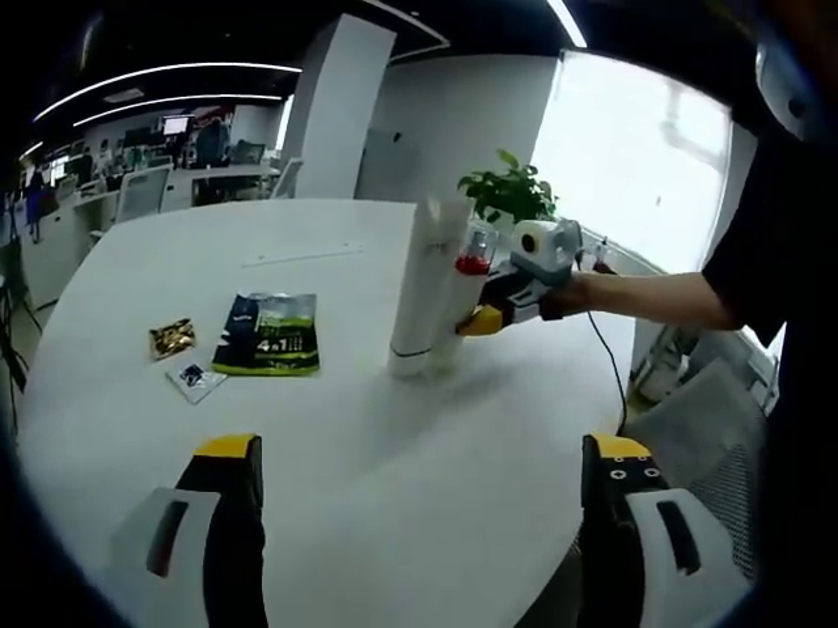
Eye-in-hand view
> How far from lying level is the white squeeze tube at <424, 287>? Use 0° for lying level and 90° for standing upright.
88°.
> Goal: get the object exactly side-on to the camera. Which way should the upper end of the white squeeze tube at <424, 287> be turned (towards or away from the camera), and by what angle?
Turn it away from the camera by 26°.
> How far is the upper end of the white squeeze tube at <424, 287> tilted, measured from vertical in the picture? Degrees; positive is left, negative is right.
-13
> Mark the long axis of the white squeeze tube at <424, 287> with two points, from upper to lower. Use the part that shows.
<445, 197> and <403, 378>
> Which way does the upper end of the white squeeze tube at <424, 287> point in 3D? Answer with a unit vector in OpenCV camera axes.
x=0.20, y=-0.85, z=-0.48
